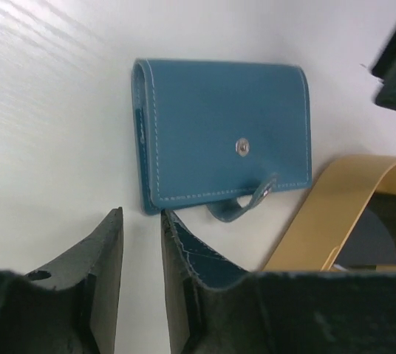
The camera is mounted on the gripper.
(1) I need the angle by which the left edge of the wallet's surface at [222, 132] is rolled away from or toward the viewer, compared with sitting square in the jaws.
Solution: Toward the viewer by 22°.
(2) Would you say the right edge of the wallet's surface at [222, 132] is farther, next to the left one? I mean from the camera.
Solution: Yes.
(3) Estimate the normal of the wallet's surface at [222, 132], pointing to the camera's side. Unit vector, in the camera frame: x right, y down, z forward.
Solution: x=0.52, y=0.02, z=-0.85
